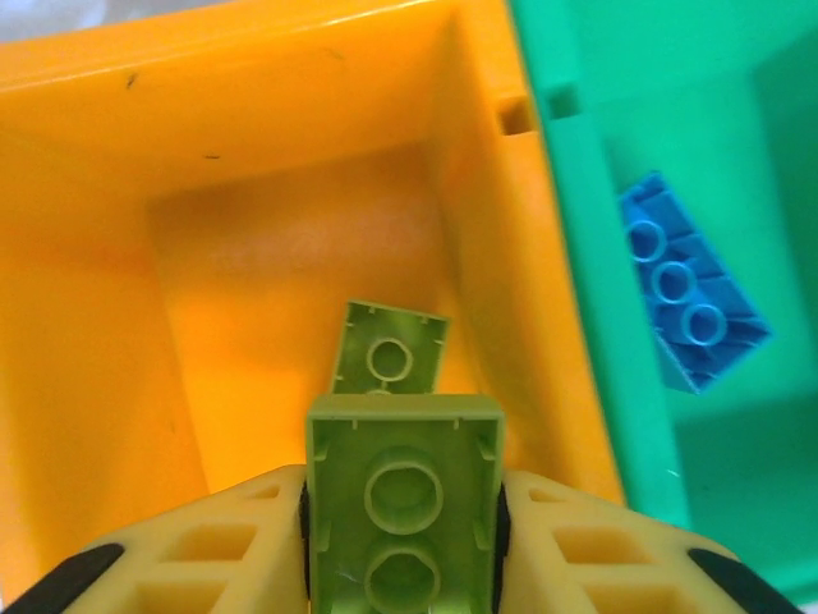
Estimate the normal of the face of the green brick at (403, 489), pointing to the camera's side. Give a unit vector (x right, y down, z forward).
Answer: (0.09, 0.00, -1.00)
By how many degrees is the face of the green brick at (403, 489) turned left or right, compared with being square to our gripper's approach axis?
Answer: 5° right
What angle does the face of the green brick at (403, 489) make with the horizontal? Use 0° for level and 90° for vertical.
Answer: 2°
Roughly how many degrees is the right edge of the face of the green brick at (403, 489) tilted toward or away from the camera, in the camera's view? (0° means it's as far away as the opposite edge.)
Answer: 5° away from the camera
